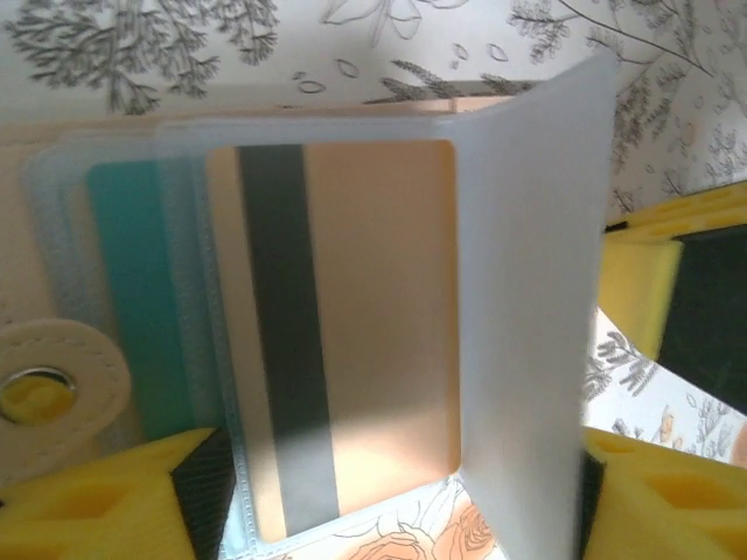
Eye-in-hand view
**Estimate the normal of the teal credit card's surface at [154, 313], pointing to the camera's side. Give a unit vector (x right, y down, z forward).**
(0.35, 0.20, -0.91)

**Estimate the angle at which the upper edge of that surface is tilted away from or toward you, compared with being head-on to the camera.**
Toward by 16 degrees.

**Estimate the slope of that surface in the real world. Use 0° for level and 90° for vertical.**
9 degrees.

